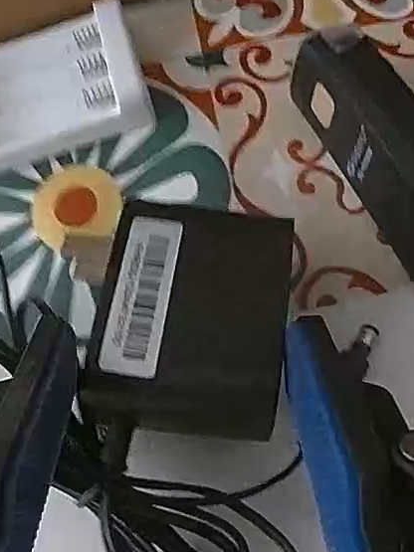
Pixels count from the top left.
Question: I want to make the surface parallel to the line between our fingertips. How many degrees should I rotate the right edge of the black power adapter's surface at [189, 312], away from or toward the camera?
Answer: Turn it 2 degrees away from the camera.

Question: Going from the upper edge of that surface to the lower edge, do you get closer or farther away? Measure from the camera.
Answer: Closer.

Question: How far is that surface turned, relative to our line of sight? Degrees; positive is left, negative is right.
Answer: 0

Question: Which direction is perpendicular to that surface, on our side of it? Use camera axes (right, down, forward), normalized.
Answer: (0.02, -0.47, -0.89)

